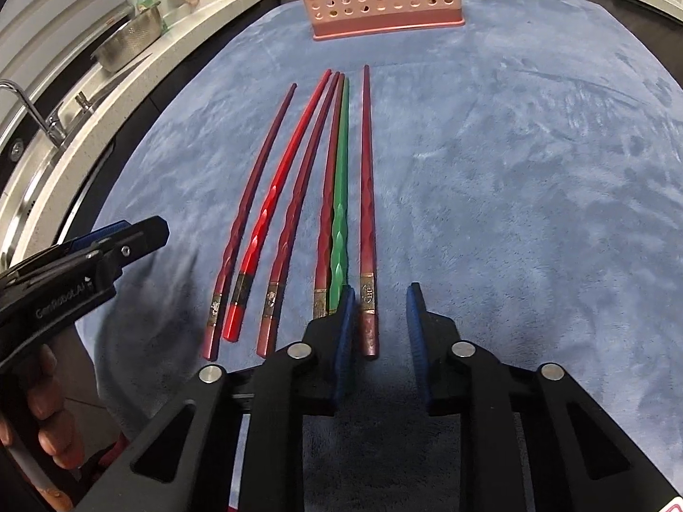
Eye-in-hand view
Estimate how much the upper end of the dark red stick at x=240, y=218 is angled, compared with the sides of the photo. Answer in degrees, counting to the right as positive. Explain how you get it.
Ends: upper x=295, y=83; lower x=208, y=359
Result: 18
